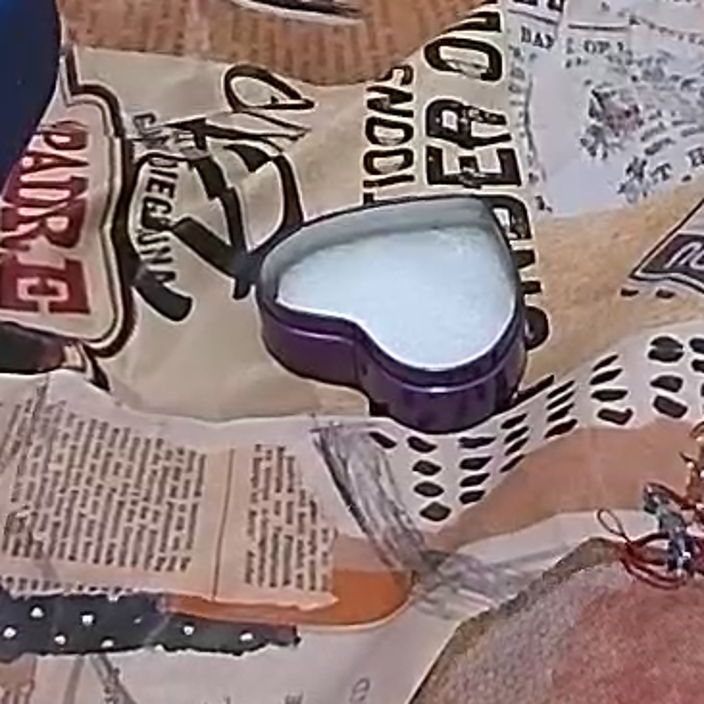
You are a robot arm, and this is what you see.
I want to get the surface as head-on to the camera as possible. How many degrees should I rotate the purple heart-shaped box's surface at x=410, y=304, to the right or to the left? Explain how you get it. Normal (right, down, forward): x=-0.11, y=-0.65, z=-0.75
Result: turn it 6° to the right
